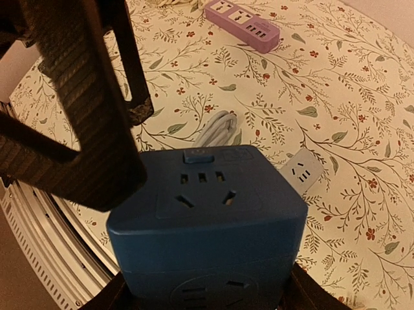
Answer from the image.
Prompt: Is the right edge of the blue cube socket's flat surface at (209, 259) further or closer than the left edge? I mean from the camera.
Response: further

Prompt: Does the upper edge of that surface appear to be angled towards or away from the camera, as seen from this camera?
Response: towards the camera

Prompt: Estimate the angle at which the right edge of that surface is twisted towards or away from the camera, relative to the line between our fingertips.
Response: away from the camera by 7 deg

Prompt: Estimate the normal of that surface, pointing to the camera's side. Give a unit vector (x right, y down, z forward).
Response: (0.12, 0.35, -0.93)

